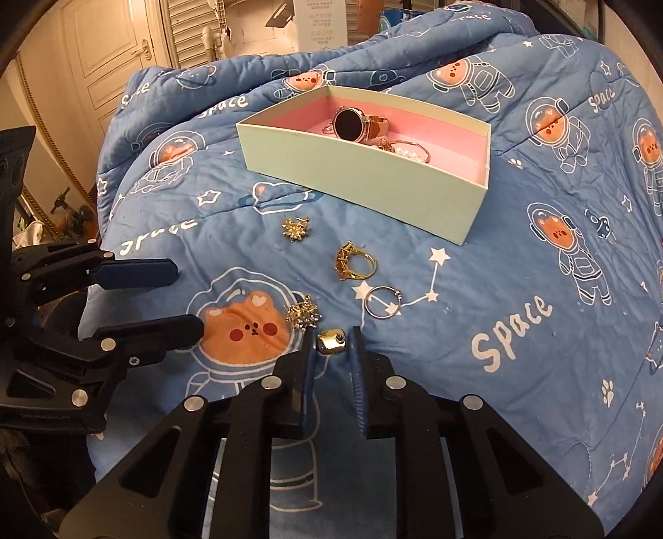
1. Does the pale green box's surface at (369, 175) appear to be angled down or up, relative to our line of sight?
Down
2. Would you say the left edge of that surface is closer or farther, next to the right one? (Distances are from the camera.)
Farther
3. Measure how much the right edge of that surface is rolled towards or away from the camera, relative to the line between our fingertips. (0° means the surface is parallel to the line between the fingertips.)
Towards the camera by 31 degrees
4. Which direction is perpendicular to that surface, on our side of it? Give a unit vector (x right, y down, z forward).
x=-0.51, y=0.69, z=-0.51
